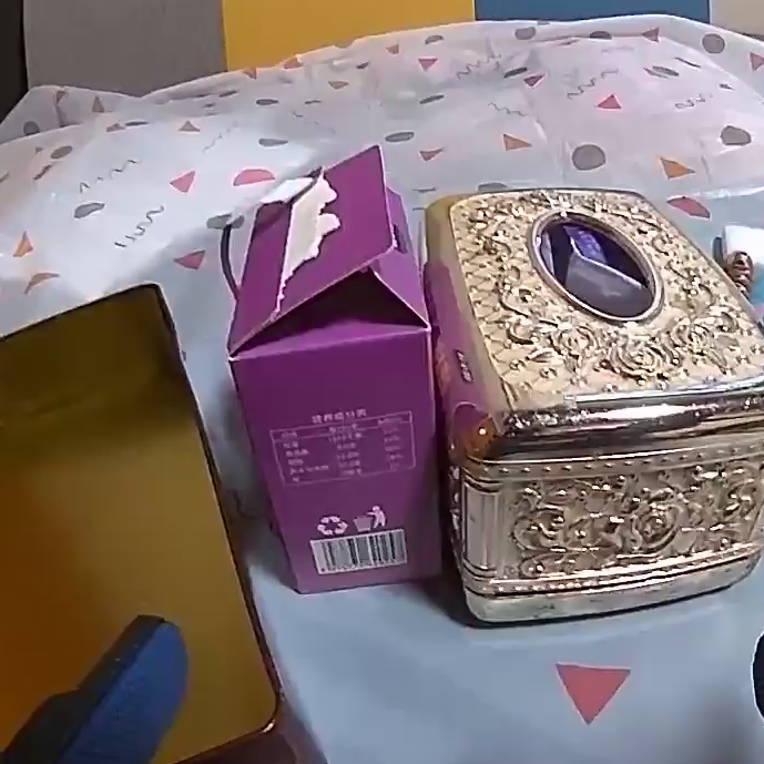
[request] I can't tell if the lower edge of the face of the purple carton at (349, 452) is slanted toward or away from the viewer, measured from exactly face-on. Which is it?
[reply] Away from the viewer.
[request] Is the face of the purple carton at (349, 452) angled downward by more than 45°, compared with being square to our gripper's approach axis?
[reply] No.
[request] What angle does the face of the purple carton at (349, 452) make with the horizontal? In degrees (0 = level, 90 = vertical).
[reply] 88°.
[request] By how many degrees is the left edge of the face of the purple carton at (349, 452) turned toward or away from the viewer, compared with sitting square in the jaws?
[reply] 12° toward the viewer.
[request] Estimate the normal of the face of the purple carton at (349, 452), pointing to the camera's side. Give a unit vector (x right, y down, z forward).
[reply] x=0.11, y=0.59, z=-0.80
